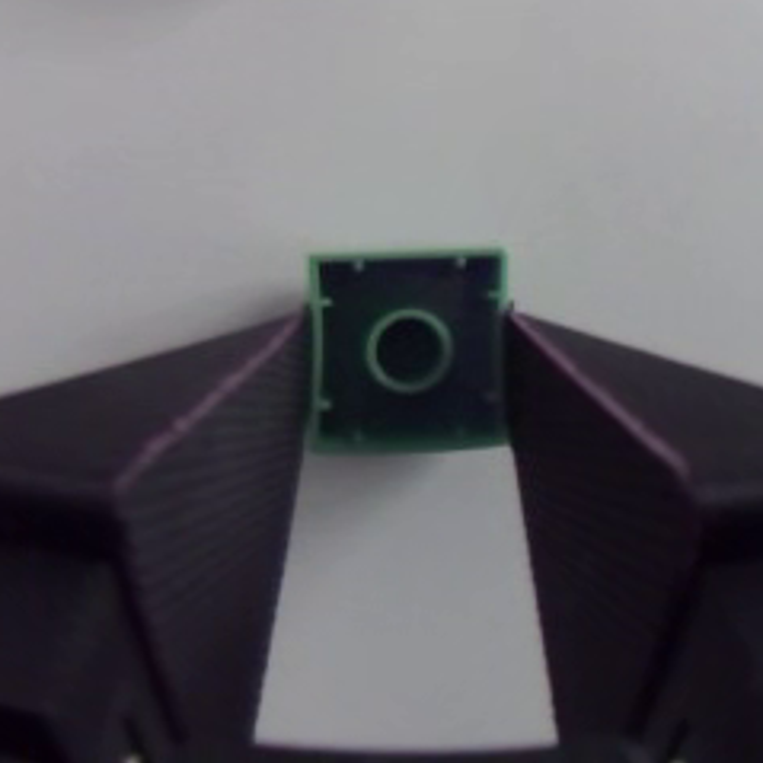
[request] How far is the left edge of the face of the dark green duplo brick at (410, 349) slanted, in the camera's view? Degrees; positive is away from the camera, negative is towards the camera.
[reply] 0
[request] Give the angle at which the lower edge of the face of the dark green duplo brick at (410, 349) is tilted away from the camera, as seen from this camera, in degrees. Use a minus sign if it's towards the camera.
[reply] 6
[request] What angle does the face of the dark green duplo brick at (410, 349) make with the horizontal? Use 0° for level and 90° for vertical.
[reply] 5 degrees
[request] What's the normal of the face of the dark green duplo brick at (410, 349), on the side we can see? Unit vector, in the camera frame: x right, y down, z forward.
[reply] (-0.03, 0.14, -0.99)
